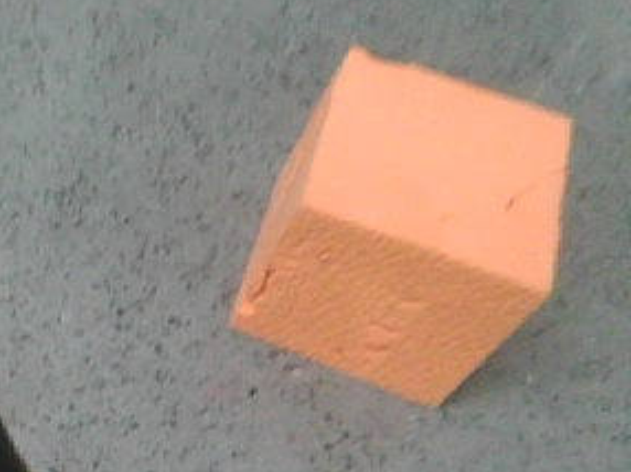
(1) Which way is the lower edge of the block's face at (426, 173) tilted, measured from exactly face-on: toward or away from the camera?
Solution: toward
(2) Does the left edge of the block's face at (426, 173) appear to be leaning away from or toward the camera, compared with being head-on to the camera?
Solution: toward
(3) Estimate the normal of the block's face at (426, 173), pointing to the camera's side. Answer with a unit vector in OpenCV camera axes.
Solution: (0.32, -0.56, -0.76)
